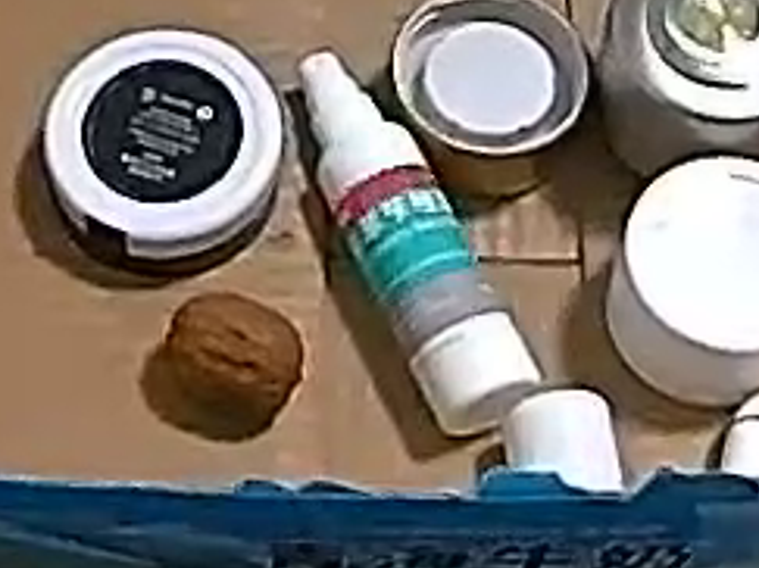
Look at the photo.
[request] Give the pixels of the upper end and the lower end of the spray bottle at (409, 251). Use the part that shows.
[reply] (304, 57) and (514, 446)
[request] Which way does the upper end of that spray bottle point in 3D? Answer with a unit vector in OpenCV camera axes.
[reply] x=-0.42, y=-0.80, z=0.43
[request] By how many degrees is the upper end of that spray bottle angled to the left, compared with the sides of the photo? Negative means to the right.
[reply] 28
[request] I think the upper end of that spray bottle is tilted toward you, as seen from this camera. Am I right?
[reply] No.
